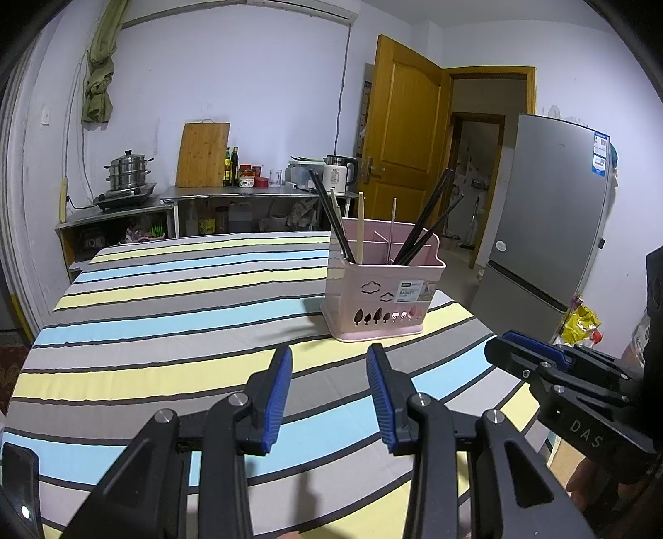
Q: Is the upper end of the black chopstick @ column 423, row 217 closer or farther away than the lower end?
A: closer
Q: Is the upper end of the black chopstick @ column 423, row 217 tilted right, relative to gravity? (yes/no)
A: yes
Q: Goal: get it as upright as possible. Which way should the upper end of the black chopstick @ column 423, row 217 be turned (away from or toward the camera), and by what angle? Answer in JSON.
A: {"turn": "toward", "degrees": 1}
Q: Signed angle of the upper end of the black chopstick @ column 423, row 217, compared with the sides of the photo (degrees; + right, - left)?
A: 29
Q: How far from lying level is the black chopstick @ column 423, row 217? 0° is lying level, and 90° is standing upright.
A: 74°
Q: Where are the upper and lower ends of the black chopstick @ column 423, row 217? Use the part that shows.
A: column 449, row 168 and column 396, row 265
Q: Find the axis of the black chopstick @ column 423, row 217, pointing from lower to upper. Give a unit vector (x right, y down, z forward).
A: x=0.37, y=-0.80, z=-0.47
